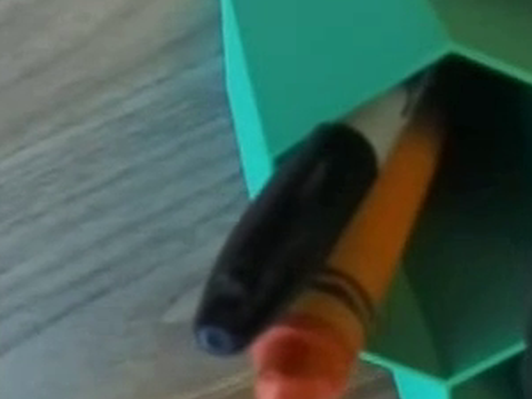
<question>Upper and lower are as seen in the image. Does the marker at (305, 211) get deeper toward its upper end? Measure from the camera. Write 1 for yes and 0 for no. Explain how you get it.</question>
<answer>Ends: upper (412, 71); lower (200, 348)
Axis, lower to upper (right, down, forward): x=0.42, y=-0.53, z=0.73
Result: 1</answer>
